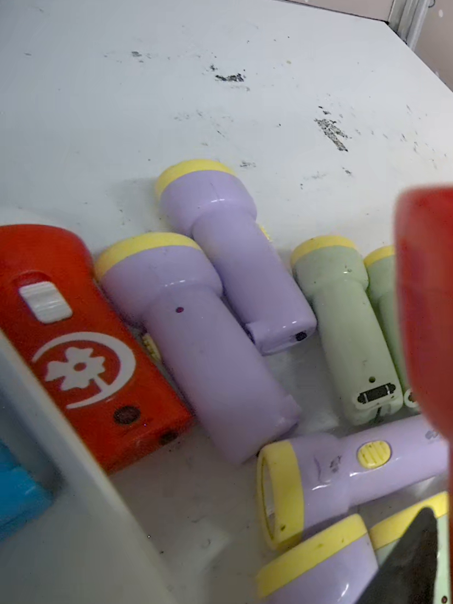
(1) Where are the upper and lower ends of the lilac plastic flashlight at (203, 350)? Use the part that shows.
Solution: (128, 239) and (268, 445)
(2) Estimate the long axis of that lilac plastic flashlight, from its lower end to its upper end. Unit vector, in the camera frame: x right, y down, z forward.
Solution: [-0.45, -0.78, 0.44]
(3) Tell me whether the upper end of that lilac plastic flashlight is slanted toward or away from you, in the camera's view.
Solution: away
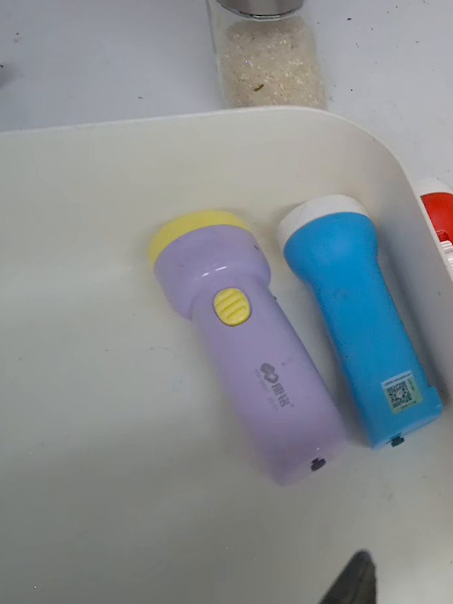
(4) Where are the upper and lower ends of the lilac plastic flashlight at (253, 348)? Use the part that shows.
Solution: (183, 215) and (317, 469)
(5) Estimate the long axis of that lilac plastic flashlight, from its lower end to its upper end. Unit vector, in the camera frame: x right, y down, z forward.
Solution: [-0.38, -0.80, 0.47]
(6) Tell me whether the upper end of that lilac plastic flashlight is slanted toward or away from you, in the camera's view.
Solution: away
